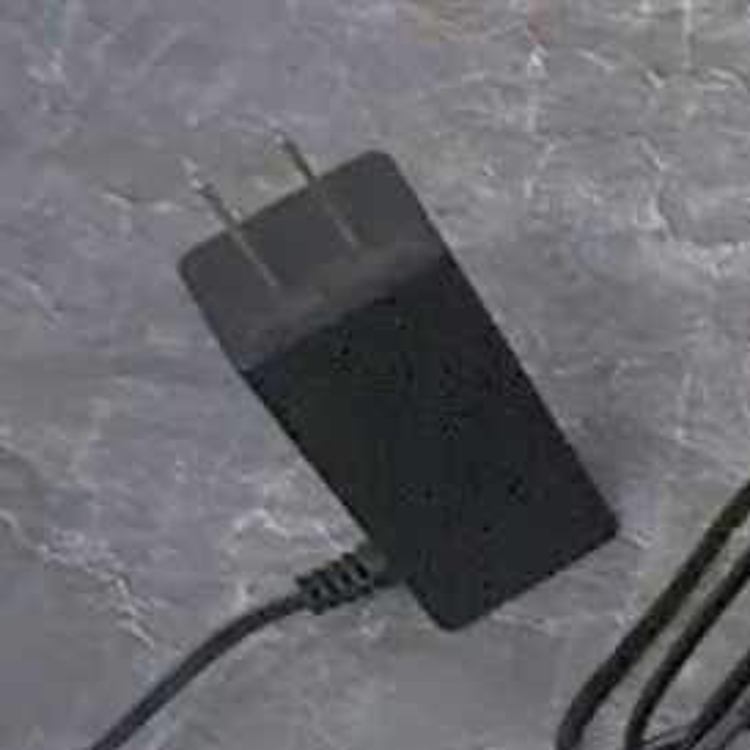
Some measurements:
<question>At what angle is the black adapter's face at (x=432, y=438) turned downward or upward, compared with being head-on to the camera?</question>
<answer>31 degrees downward</answer>
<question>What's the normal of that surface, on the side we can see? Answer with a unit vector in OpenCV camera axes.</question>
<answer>x=0.27, y=0.48, z=-0.84</answer>
